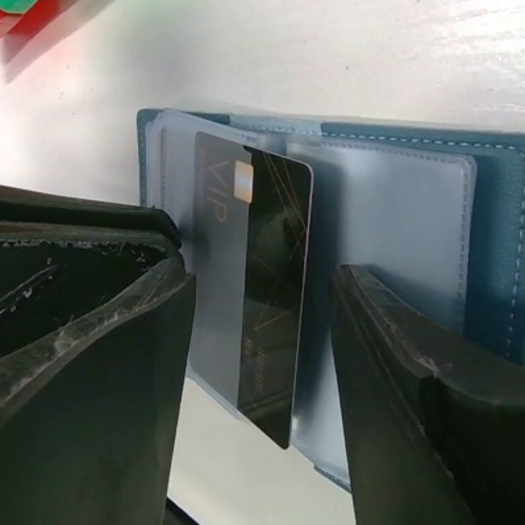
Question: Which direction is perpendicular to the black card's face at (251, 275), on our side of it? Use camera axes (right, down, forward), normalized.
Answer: (-0.78, 0.19, -0.59)

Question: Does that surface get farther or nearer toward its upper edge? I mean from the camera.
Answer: Nearer

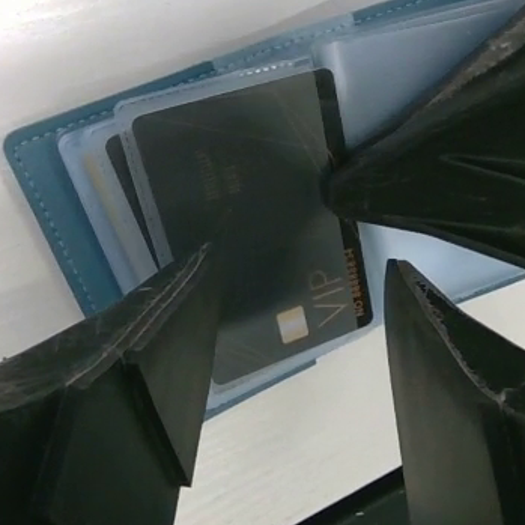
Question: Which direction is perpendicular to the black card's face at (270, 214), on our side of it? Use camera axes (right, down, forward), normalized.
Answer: (0.25, 0.37, -0.90)

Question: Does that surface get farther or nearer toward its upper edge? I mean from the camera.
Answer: Nearer

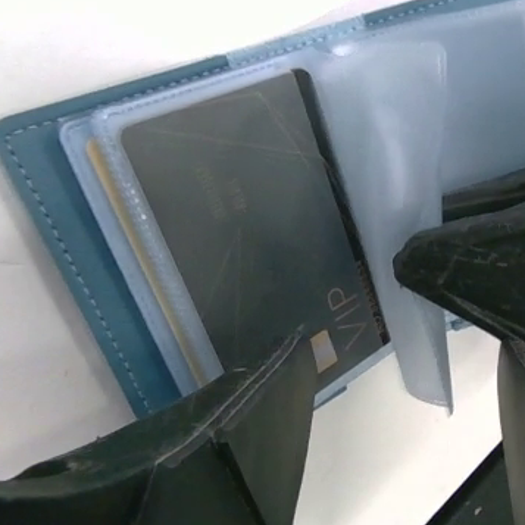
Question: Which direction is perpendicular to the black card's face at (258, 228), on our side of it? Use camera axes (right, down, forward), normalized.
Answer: (0.43, 0.13, -0.89)

